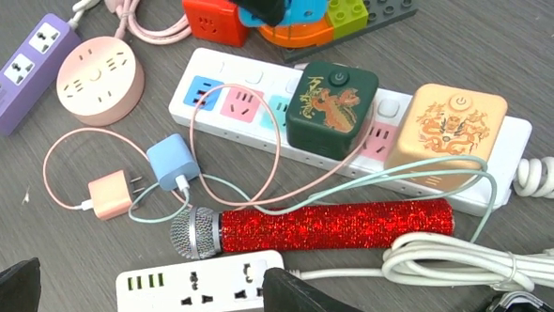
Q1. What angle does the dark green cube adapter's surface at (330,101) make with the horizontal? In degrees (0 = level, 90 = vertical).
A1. 1 deg

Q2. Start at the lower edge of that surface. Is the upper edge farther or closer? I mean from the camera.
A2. Farther

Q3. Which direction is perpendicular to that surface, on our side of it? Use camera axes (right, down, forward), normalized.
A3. [-0.06, -0.37, -0.93]

